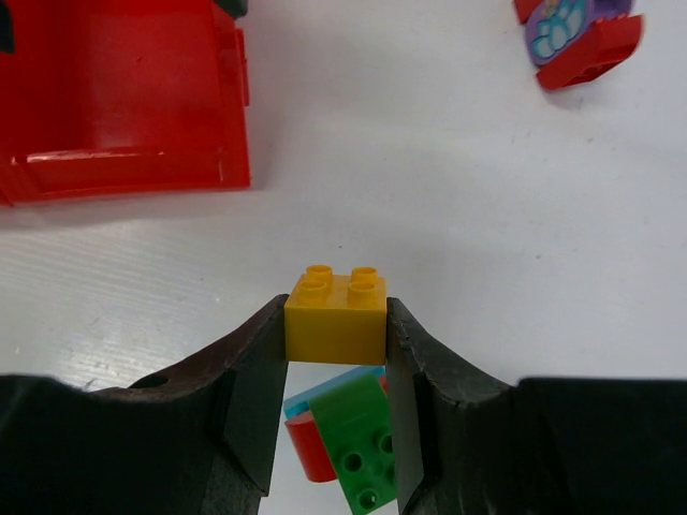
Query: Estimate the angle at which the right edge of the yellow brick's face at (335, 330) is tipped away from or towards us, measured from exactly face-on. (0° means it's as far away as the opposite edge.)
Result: 6° towards.
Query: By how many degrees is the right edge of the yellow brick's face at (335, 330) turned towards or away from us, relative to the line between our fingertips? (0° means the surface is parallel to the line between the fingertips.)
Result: 2° towards.
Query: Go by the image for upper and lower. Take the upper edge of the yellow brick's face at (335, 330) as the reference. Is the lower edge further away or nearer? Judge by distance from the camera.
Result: Further away.
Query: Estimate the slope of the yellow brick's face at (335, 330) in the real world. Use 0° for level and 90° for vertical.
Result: 27°.
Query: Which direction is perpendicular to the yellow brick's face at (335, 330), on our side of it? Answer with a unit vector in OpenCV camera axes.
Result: x=-0.07, y=0.34, z=-0.94
